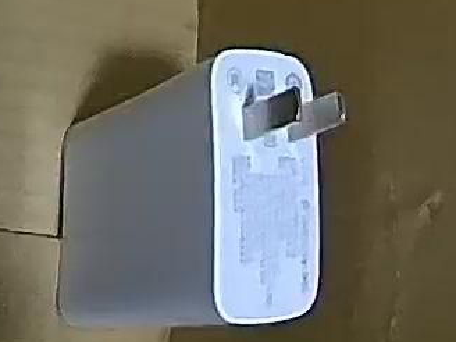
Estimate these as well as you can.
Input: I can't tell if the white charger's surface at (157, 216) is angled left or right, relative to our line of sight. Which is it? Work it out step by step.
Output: Normal (right, down, forward): x=-0.75, y=0.01, z=-0.66
Result: Left
